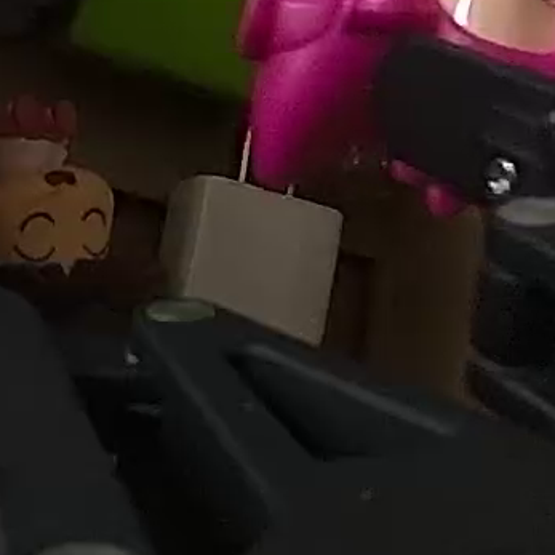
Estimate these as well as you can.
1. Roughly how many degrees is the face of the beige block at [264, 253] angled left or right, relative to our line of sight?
Right by 26 deg
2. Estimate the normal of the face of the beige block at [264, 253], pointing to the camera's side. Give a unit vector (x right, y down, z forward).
x=0.44, y=-0.10, z=-0.89
